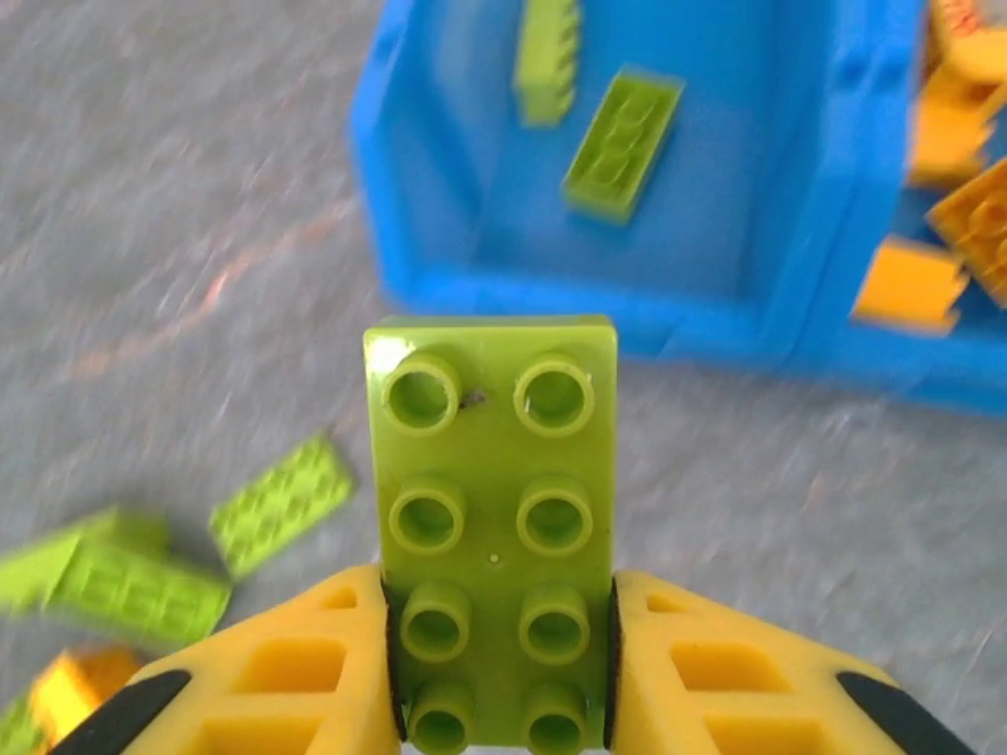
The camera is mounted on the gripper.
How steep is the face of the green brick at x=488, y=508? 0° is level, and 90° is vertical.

25 degrees

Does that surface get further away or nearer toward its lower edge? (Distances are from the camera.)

further away

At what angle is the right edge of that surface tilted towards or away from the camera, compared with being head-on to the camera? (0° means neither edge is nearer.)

towards by 6 degrees

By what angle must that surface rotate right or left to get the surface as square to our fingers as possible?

turn it right by 3 degrees

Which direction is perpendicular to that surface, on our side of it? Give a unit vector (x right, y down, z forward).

x=-0.07, y=0.17, z=-0.98

